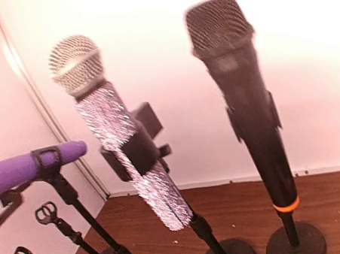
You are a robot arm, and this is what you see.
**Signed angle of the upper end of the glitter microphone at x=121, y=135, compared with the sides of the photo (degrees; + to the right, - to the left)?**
-33

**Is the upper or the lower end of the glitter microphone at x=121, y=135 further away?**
lower

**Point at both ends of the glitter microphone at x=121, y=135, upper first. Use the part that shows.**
x=64, y=39 and x=186, y=226

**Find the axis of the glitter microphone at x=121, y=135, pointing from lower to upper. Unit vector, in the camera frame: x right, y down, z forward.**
(-0.47, -0.82, -0.34)

